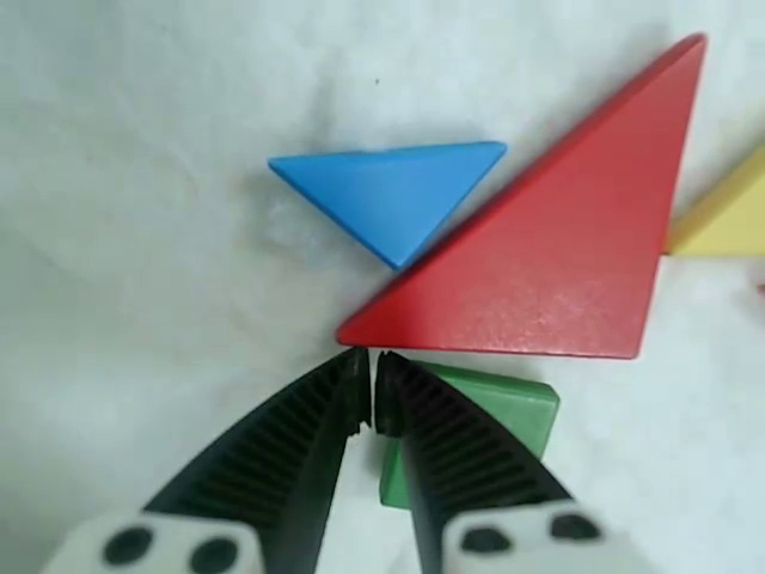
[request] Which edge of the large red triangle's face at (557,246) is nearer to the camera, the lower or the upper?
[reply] The upper edge.
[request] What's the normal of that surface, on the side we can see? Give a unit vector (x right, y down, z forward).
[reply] [0.04, 0.28, -0.96]
